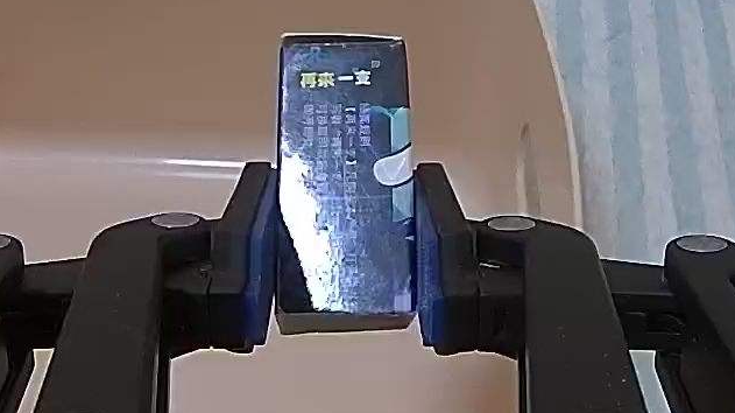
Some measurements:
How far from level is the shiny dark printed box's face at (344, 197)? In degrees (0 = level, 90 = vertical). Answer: 12°
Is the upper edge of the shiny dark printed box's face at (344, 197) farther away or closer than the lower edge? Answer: Farther away
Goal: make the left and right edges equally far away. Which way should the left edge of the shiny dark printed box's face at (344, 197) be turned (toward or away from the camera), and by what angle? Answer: Turn it 1° toward the camera
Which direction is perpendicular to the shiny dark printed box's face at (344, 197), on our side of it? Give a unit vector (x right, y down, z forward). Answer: x=0.01, y=-0.42, z=-0.91
